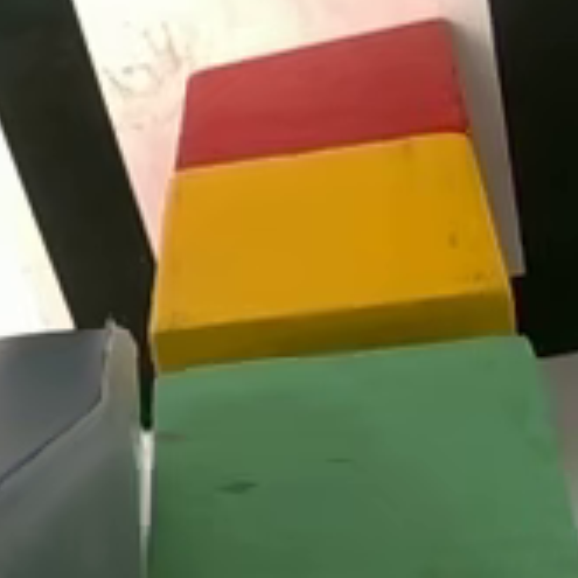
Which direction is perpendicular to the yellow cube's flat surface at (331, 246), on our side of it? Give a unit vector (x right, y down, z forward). (-0.14, -0.86, -0.50)
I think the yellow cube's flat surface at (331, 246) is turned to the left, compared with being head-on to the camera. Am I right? Yes
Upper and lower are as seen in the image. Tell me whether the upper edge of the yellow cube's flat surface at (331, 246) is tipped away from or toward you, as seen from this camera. Away from me
